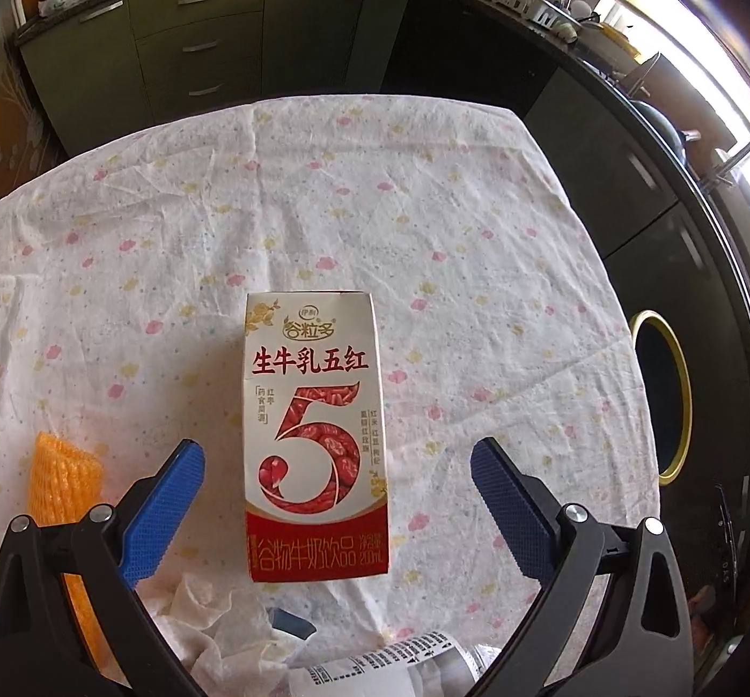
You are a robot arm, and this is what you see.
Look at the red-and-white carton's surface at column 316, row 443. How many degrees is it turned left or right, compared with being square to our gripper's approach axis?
Right by 6°.
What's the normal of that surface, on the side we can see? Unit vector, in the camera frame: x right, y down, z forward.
[0.22, -0.31, -0.92]
